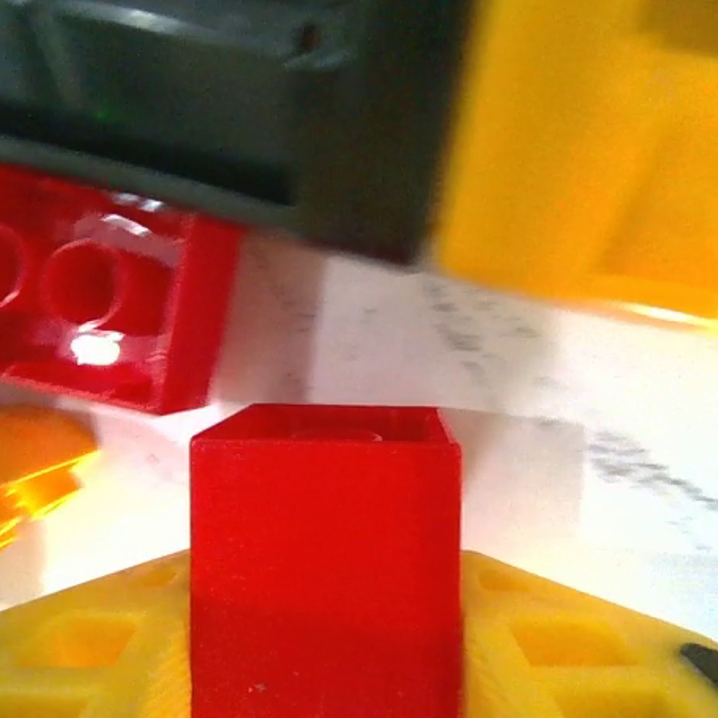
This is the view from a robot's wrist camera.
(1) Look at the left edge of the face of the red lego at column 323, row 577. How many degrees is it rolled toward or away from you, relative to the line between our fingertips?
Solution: away from me by 3°
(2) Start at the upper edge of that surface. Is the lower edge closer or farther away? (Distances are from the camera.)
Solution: farther away
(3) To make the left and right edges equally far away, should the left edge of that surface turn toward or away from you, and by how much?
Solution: turn it toward me by 4°
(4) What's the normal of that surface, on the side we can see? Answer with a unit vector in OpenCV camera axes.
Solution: [0.00, 0.07, -1.00]
